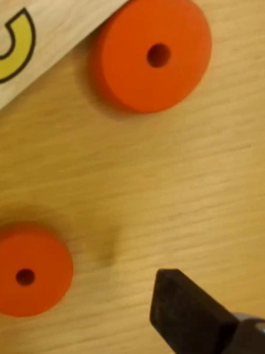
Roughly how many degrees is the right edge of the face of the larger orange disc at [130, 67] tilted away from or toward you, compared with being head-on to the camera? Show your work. Normal (right, down, forward): (0.40, 0.26, -0.88)
Result: away by 23 degrees
